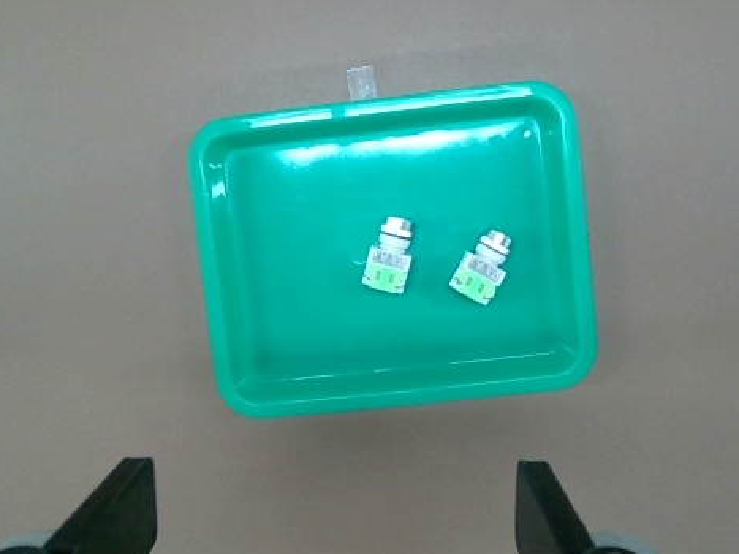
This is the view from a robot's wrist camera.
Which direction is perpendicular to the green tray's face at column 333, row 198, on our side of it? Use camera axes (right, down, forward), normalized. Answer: (-0.04, 0.11, -0.99)
